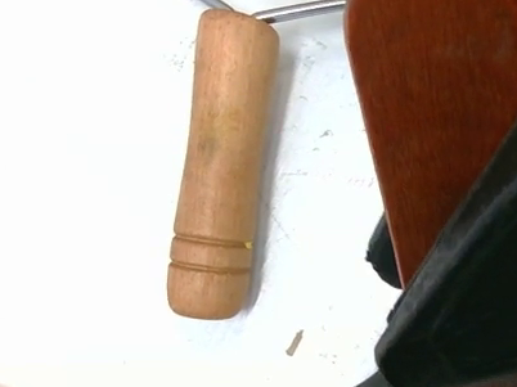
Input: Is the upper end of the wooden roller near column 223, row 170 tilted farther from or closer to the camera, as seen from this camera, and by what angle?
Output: 4° farther from the camera.
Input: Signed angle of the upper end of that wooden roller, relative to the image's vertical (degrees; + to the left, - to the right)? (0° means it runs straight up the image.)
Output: -6
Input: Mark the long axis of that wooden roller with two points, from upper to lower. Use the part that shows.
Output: column 240, row 13 and column 209, row 318
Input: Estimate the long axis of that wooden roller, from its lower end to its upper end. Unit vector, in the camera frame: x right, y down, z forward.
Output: [0.12, -0.99, 0.05]
